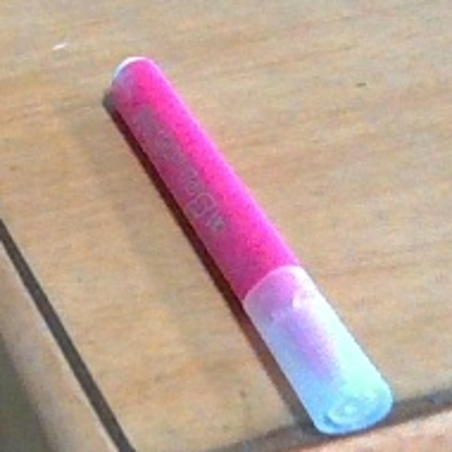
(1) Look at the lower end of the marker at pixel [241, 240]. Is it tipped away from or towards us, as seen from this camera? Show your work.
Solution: Ends: lower [366, 427]; upper [122, 63]
Axis, upper to lower (right, down, forward): (0.40, 0.63, -0.67)
Result: Towards.
